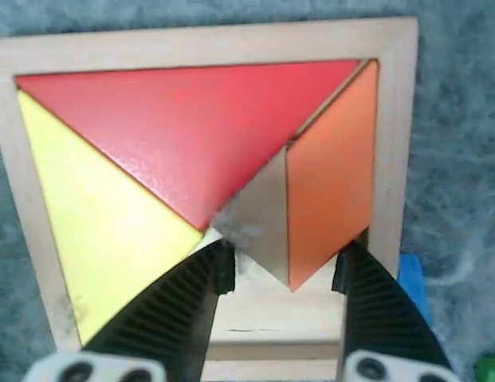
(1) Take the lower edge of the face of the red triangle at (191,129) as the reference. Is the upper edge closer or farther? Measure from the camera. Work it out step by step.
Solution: Normal (right, down, forward): (-0.09, 0.30, -0.95)
Result: Closer.
